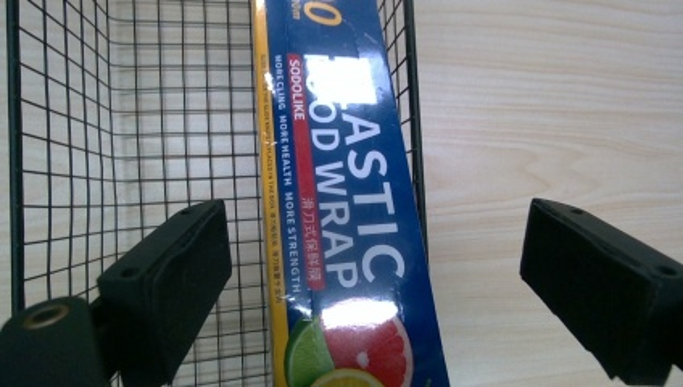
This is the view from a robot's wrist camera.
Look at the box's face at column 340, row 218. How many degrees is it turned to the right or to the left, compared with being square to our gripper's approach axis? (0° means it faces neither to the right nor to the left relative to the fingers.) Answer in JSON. {"direction": "right", "degrees": 11}
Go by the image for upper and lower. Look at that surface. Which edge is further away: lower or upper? the upper edge
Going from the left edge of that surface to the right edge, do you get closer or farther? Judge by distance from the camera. farther
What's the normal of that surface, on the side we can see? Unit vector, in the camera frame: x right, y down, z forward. [0.15, -0.31, -0.94]
